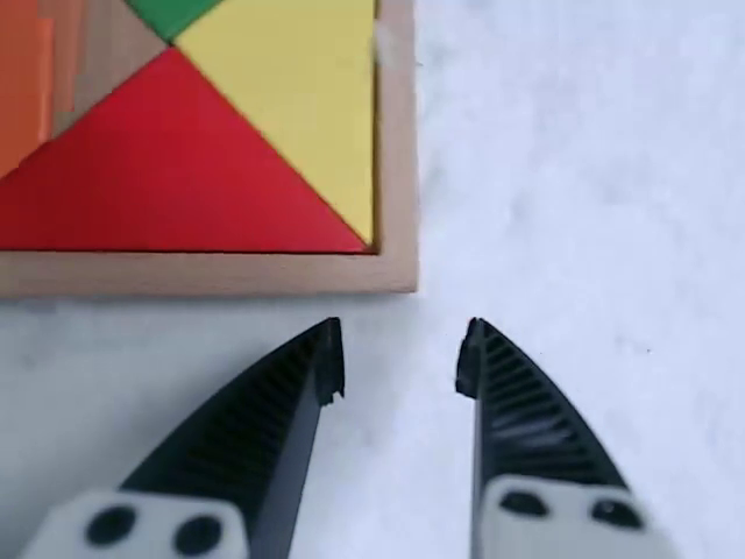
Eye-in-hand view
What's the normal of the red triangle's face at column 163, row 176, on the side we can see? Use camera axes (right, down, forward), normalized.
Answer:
[0.18, -0.08, -0.98]
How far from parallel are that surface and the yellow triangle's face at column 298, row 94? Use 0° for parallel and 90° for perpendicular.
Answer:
1°
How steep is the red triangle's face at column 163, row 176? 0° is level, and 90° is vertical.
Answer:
1°
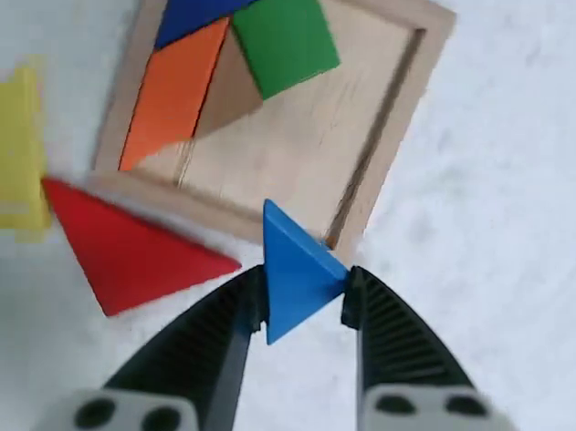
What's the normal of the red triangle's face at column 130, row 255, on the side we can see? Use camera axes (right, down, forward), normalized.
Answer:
[0.01, 0.26, -0.97]
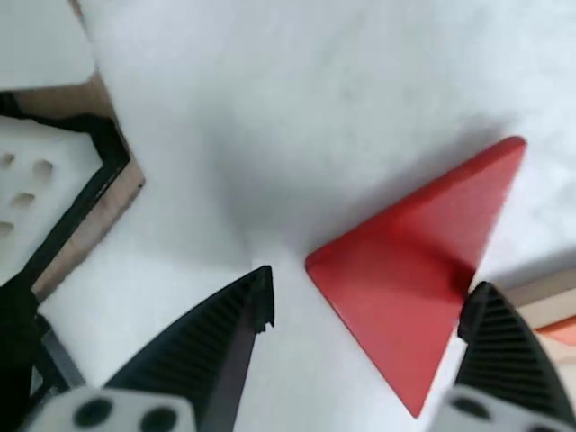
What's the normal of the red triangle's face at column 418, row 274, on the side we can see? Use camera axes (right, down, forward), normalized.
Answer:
[-0.03, 0.39, -0.92]
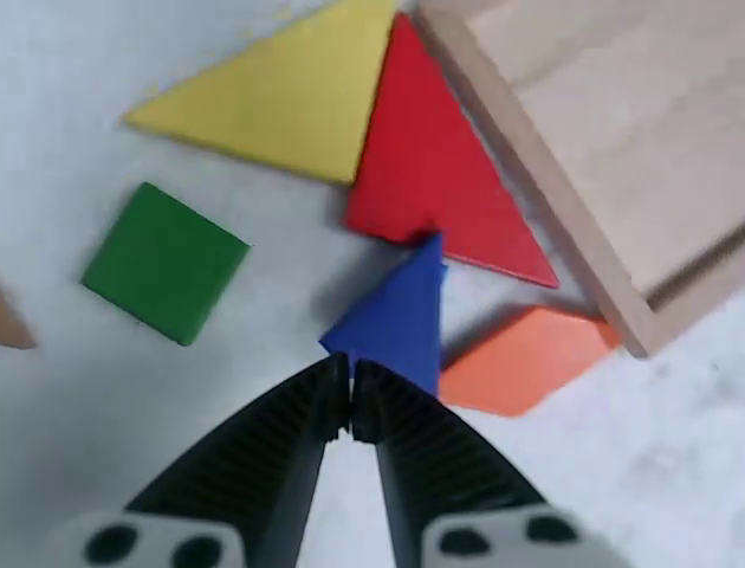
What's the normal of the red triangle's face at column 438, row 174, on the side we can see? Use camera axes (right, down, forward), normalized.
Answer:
[0.10, 0.01, -1.00]
